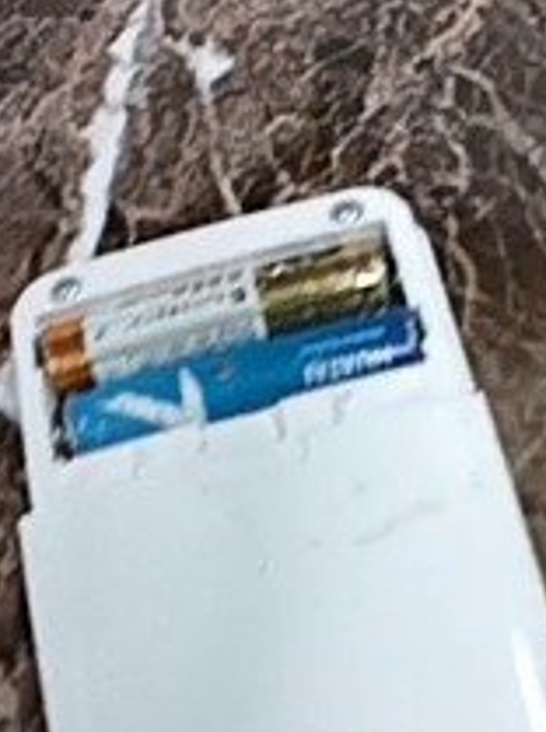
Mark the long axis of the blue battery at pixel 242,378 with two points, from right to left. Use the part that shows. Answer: 421,332 and 65,429
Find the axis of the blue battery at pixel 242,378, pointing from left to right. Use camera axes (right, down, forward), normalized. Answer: x=0.97, y=-0.25, z=-0.03
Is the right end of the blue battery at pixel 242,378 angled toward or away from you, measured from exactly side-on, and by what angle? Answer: 3 degrees toward me
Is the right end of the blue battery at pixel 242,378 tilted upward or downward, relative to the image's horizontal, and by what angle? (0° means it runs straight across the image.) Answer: 15 degrees upward
